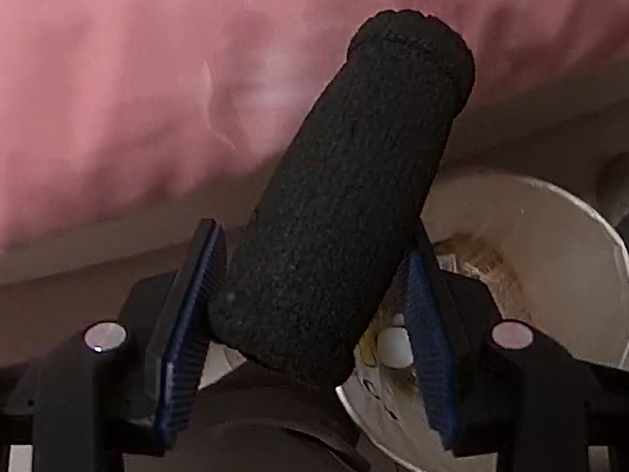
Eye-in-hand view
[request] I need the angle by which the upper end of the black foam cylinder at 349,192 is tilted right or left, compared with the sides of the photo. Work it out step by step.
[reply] Ends: upper 427,14; lower 266,366
Result: Right by 25°
